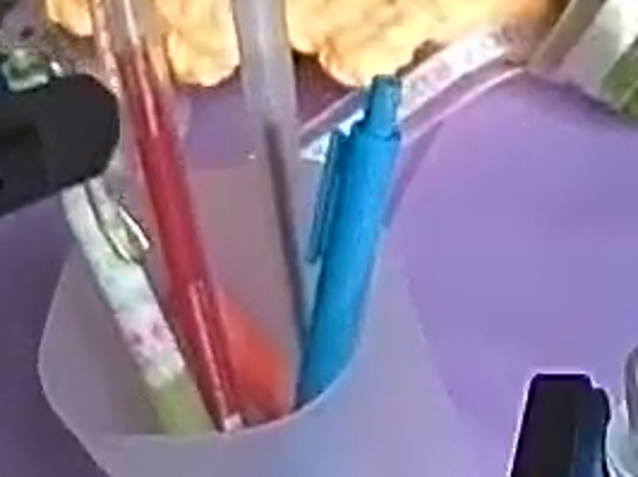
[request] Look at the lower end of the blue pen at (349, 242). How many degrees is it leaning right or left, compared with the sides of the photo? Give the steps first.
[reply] Ends: lower (317, 409); upper (383, 75)
Result: Left by 11°
